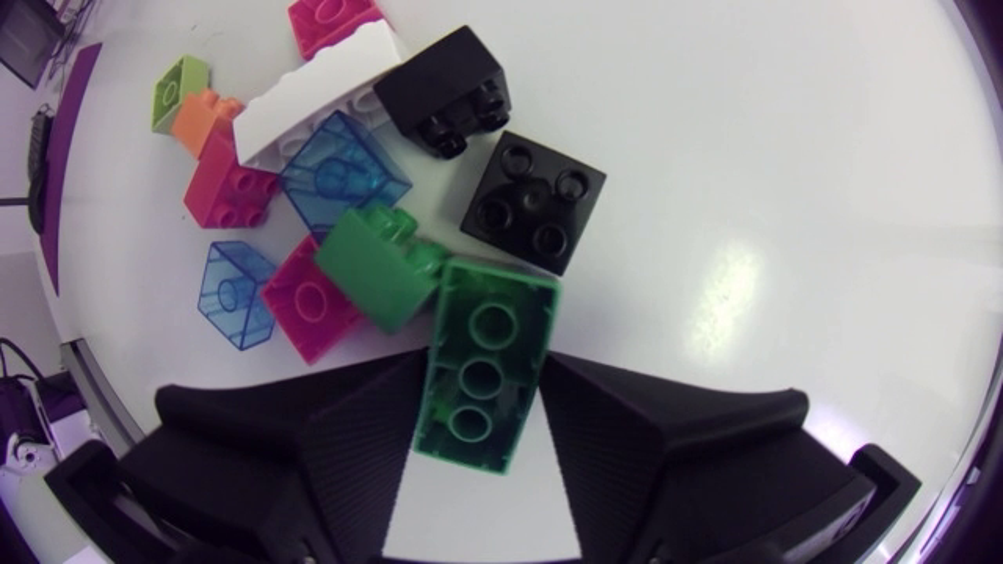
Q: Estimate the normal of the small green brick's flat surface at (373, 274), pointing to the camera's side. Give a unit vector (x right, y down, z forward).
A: (-0.02, 0.16, -0.99)
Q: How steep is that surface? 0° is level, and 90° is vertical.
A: 4 degrees
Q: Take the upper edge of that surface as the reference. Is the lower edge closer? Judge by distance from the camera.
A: nope
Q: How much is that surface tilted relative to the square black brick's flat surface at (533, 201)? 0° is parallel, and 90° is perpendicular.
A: 3 degrees
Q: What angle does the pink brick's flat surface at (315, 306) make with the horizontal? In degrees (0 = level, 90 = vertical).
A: 3 degrees
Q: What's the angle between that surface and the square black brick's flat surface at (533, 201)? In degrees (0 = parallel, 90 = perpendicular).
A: 5 degrees
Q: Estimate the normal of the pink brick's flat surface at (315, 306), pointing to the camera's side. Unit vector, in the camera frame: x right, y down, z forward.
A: (-0.04, 0.11, -0.99)
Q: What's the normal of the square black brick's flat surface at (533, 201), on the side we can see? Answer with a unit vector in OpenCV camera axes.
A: (-0.06, 0.19, -0.98)
